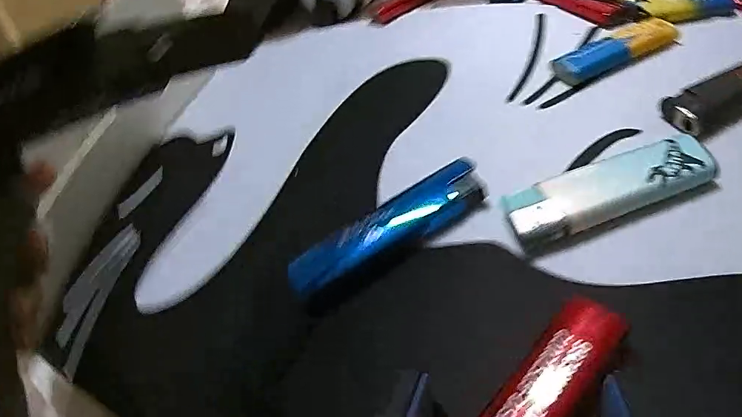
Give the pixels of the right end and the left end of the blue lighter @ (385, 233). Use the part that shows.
(481, 177) and (293, 292)

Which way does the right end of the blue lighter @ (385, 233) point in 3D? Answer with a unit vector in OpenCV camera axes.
x=0.86, y=-0.50, z=0.07

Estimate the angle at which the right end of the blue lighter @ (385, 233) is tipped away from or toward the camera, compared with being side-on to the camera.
4° away from the camera.

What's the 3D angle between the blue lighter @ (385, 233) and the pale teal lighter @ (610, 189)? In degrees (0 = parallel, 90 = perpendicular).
14°.

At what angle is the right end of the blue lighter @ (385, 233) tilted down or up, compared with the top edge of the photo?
31° up.

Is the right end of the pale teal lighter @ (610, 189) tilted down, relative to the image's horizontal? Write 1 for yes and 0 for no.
0

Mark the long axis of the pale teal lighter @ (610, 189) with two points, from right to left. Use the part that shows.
(711, 150) and (509, 229)

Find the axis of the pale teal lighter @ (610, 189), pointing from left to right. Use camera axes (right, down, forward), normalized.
x=0.91, y=-0.39, z=-0.14

